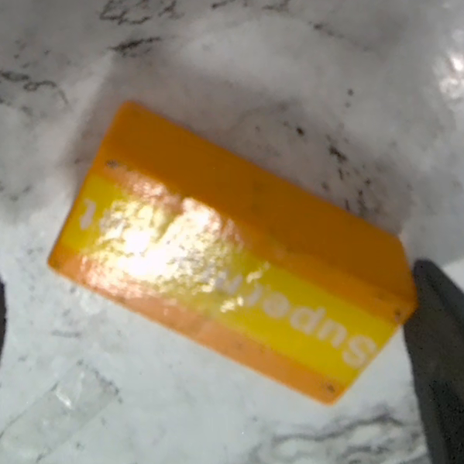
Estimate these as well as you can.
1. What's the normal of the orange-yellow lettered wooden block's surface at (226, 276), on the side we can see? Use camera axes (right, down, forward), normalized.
(-0.06, 0.65, -0.76)
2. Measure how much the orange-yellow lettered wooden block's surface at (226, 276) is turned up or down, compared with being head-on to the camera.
44° down
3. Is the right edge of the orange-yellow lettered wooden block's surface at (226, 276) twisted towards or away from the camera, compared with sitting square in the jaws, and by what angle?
6° towards
